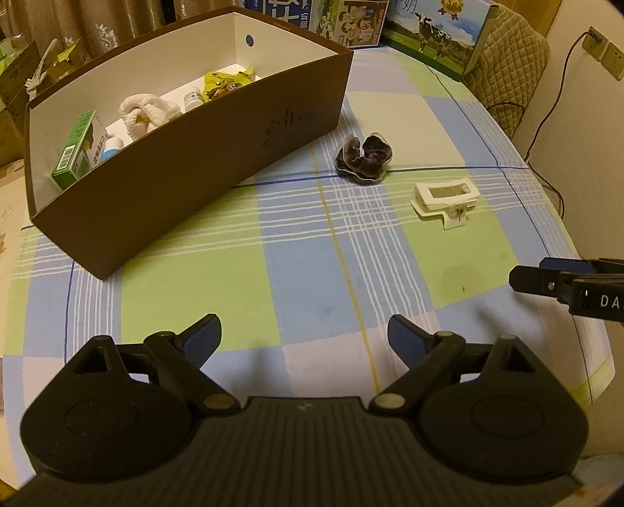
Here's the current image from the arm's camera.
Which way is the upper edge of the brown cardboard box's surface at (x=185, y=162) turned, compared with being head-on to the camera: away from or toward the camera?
Toward.
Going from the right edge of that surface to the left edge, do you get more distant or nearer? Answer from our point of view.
Nearer.
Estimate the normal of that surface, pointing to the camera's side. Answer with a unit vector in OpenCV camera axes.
x=0.68, y=0.70, z=-0.23
